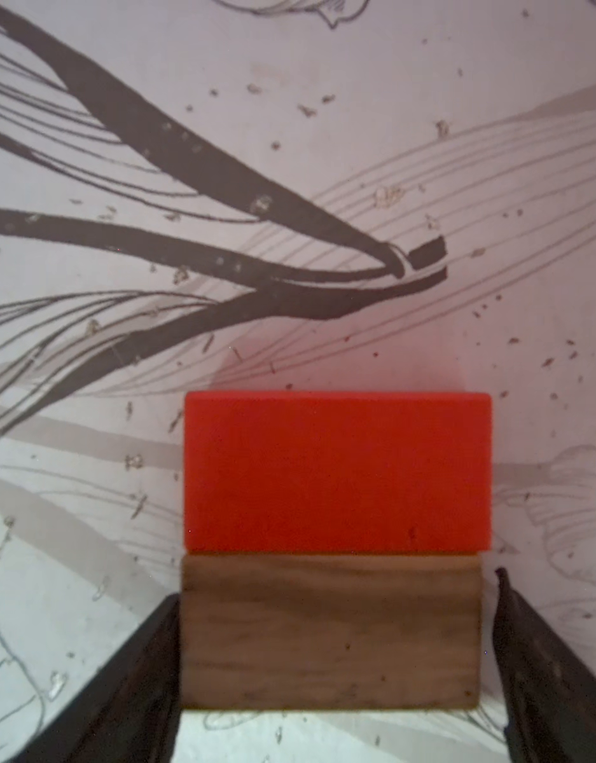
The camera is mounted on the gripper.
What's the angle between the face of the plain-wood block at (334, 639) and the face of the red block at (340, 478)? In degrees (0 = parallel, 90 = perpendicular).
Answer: 1 deg.
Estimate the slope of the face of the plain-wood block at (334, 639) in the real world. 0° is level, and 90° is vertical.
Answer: 1 deg.
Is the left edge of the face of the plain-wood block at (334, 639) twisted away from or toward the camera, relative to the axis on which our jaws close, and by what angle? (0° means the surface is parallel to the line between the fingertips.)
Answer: 0 deg.
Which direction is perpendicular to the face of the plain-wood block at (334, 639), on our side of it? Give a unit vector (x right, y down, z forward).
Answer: (-0.10, 0.04, -0.99)
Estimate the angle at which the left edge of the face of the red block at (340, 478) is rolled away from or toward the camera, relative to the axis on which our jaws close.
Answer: Toward the camera by 1 deg.
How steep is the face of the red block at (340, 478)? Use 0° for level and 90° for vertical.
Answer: 1 deg.
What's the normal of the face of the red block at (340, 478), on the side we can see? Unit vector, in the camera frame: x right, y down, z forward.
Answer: (-0.09, 0.02, -1.00)
